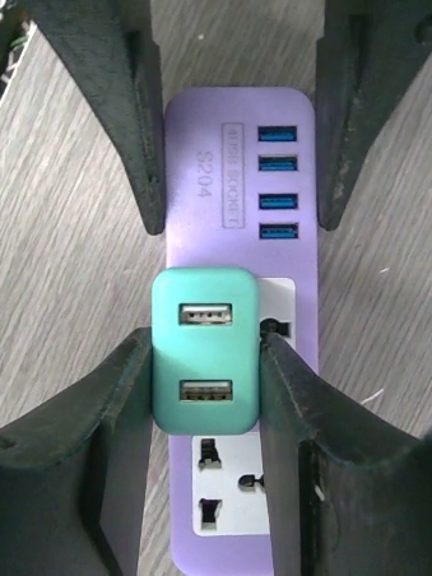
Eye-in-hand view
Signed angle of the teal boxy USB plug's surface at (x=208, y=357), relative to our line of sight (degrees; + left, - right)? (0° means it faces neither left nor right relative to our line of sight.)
-1
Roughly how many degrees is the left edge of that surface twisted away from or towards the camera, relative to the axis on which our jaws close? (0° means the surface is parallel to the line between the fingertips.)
Towards by 1°.
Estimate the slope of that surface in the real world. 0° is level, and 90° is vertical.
5°.
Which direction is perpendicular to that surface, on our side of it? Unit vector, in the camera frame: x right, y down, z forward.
[0.03, 0.01, -1.00]
